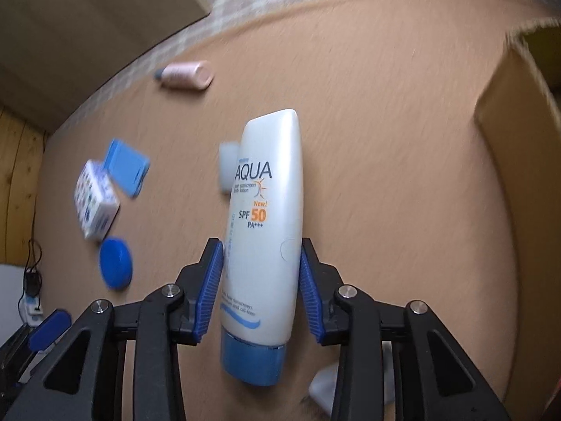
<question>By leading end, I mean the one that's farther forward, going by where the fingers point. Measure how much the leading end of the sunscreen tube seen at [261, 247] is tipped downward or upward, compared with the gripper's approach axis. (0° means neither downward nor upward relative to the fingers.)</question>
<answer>65 degrees up</answer>
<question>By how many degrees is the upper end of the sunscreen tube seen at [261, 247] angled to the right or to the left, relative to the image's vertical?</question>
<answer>5 degrees right</answer>
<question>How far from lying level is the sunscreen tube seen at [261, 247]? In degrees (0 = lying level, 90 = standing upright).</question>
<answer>0 degrees</answer>
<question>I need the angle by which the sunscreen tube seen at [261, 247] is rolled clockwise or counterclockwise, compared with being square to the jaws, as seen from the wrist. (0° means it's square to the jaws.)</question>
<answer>5 degrees CW</answer>
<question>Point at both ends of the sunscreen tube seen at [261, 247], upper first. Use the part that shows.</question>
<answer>[272, 107] and [249, 384]</answer>
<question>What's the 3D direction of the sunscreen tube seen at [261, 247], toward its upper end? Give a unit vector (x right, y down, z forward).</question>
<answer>(0.07, -1.00, 0.07)</answer>
